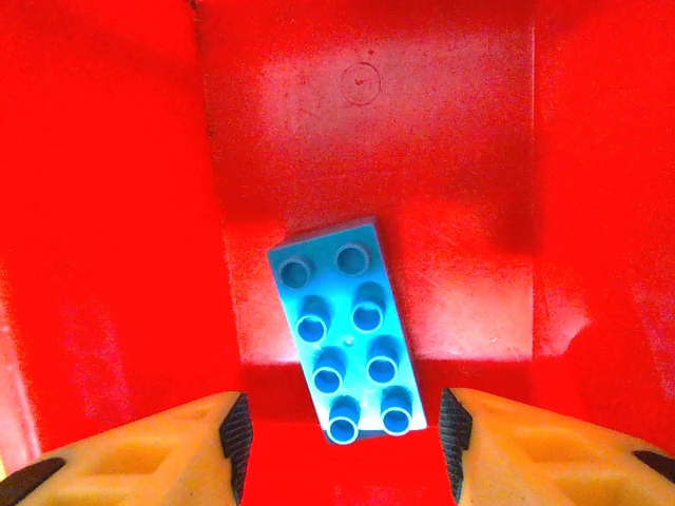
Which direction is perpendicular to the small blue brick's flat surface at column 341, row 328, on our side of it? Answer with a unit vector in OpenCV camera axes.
(-0.11, 0.19, -0.97)
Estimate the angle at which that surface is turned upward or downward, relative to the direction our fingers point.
Up by 14 degrees
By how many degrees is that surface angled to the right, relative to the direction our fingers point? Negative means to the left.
-7
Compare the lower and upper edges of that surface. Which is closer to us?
Upper
